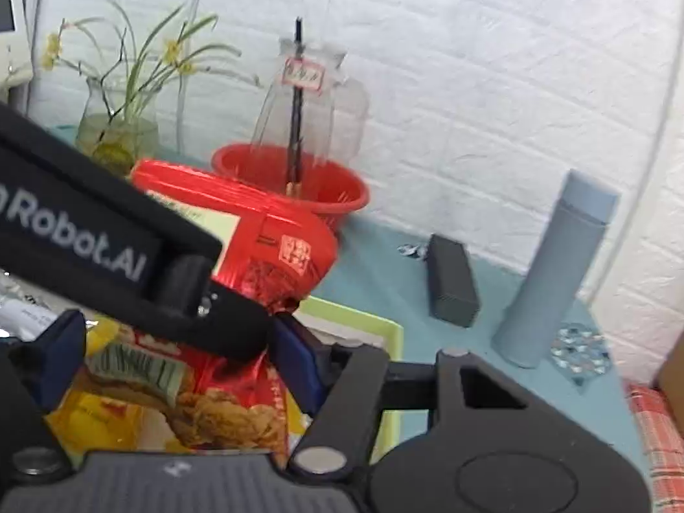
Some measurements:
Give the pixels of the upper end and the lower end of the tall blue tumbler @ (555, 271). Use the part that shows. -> (590, 177) and (511, 362)
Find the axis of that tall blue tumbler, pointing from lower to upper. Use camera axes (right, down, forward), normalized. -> (0.26, -0.88, -0.40)
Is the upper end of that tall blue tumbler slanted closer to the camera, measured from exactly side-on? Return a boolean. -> true
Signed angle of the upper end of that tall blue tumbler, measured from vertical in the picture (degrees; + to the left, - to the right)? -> -23
